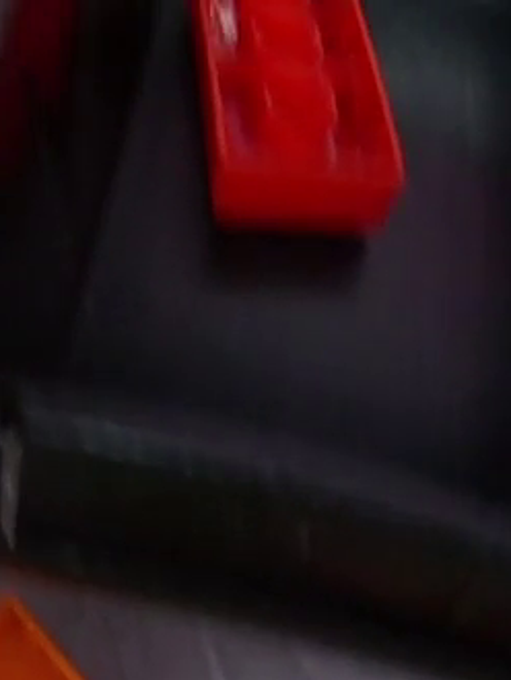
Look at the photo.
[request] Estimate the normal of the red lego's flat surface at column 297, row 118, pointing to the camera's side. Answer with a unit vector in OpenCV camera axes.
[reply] (0.08, -0.33, -0.94)
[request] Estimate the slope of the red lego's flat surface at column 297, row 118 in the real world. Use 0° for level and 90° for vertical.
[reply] 3 deg
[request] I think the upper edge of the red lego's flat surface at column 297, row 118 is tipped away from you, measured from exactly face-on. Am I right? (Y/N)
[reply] Y
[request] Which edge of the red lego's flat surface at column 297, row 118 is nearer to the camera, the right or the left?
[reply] left
